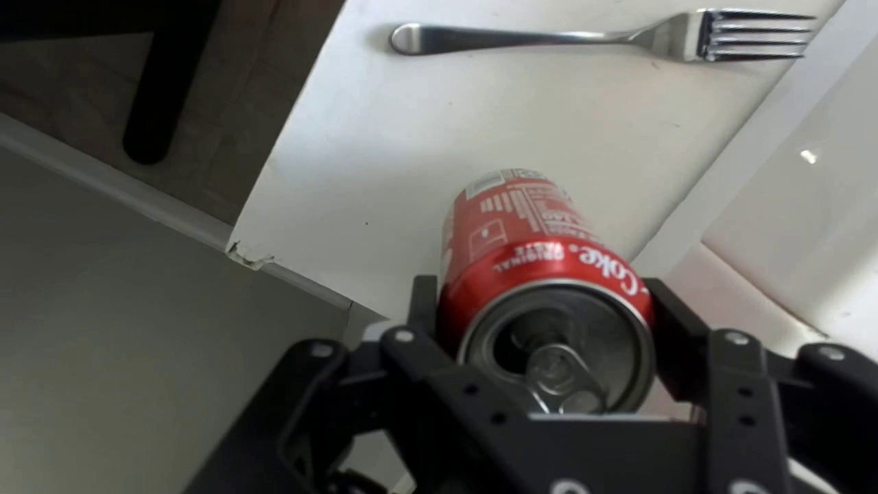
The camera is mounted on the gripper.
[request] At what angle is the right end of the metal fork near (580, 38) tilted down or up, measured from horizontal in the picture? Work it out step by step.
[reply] Ends: right (810, 37); left (389, 40)
Result: 0 deg
